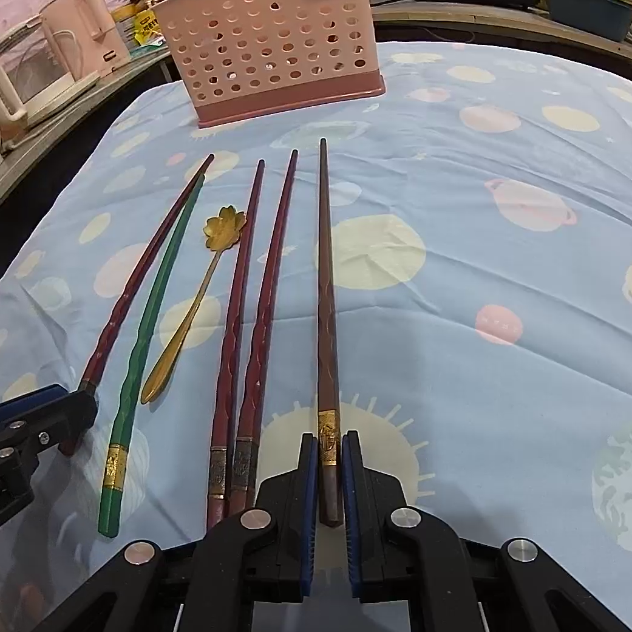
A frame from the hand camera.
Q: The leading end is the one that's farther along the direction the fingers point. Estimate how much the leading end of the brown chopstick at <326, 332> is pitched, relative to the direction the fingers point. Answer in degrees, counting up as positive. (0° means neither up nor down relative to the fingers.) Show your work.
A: Ends: upper <322, 138>; lower <331, 527>
Axis, lower to upper (right, down, forward): (0.00, -0.79, 0.61)
Fingers: (0.04, -0.16, 0.99)
Result: 43
